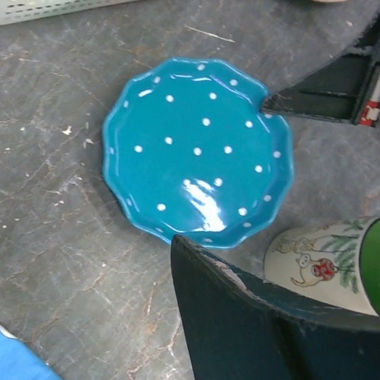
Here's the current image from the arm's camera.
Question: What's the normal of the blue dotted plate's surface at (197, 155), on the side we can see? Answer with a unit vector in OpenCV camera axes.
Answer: (0.36, -0.13, -0.92)

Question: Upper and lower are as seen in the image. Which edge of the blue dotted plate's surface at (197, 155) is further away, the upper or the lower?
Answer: the upper edge

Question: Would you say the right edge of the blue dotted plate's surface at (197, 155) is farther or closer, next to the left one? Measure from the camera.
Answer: farther

